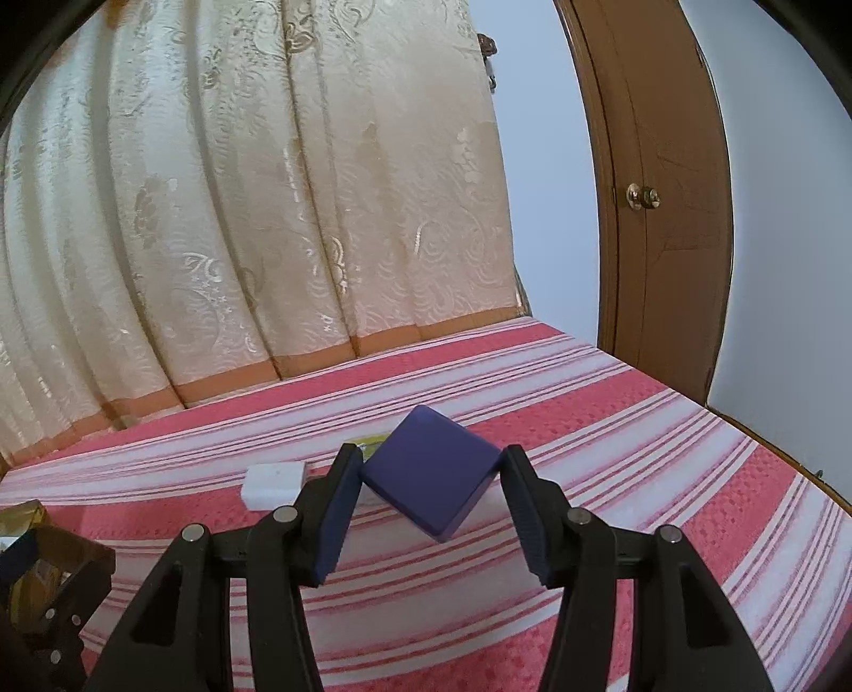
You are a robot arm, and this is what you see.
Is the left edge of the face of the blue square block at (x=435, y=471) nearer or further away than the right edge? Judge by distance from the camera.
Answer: further away
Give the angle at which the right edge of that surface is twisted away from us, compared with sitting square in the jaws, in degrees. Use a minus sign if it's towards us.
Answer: -9
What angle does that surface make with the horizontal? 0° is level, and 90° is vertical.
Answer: 22°
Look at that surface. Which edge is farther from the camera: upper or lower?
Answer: upper
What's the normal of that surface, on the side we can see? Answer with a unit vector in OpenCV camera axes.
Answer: [-0.16, -0.70, -0.70]
